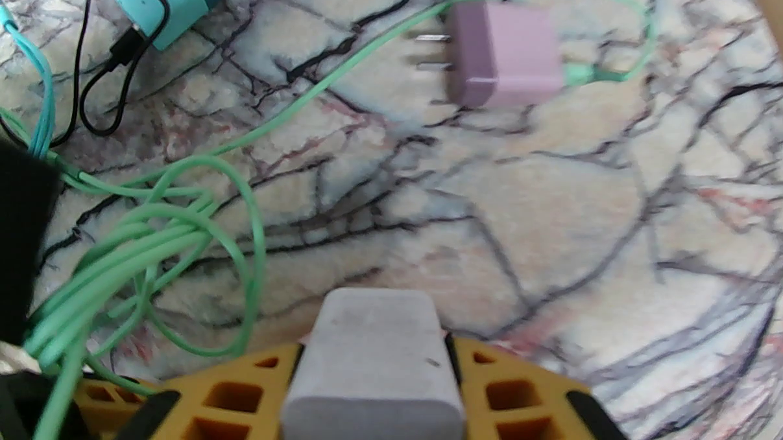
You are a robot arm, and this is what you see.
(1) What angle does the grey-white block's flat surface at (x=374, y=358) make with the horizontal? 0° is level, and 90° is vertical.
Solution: 77 degrees
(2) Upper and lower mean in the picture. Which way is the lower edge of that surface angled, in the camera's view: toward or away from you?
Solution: toward
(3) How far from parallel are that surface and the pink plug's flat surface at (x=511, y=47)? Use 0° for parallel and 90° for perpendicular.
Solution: 78 degrees
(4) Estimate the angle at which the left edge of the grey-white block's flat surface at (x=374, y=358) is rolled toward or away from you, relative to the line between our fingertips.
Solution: toward by 1 degree
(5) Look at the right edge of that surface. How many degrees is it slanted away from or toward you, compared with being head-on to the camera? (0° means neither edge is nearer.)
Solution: away by 2 degrees
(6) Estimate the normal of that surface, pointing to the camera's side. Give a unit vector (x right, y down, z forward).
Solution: [0.02, -0.99, -0.15]
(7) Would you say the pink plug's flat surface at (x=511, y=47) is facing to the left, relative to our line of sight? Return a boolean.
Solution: false
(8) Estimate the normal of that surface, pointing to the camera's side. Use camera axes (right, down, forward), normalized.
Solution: [0.09, -0.06, -0.99]
